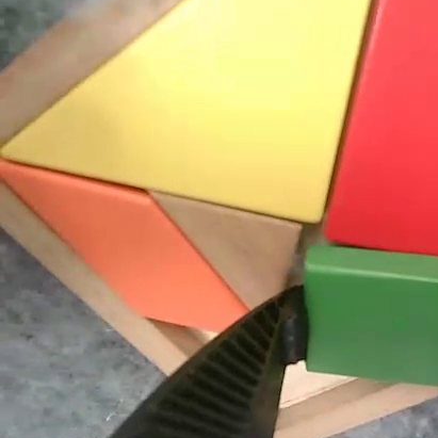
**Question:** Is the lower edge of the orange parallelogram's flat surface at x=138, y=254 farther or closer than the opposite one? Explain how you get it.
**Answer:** Normal (right, down, forward): (-0.26, 0.51, -0.82)
Result: farther

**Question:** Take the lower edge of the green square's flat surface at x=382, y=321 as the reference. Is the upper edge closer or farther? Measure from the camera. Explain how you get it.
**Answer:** Normal (right, down, forward): (-0.36, 0.54, -0.76)
Result: closer

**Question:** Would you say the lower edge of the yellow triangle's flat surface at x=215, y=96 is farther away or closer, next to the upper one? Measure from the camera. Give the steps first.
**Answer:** Normal (right, down, forward): (-0.28, 0.47, -0.84)
Result: farther away

